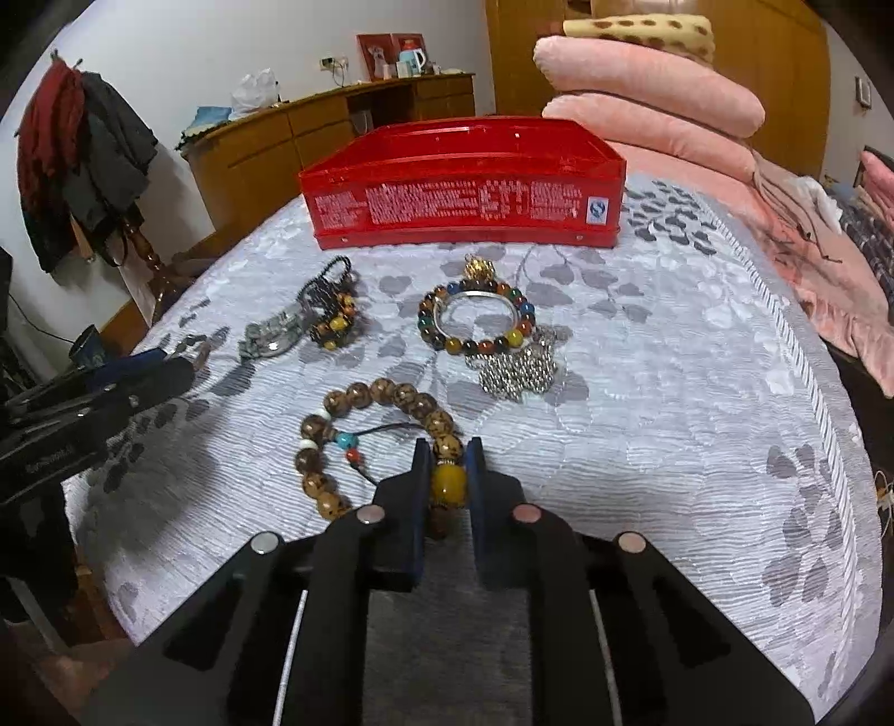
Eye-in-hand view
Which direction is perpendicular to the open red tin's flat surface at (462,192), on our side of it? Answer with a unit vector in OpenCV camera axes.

x=-0.15, y=0.73, z=-0.67

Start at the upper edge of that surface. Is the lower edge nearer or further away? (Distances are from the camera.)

Further away.

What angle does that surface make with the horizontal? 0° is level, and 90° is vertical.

89°.

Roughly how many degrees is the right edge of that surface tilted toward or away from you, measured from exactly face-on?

Toward by 7°.

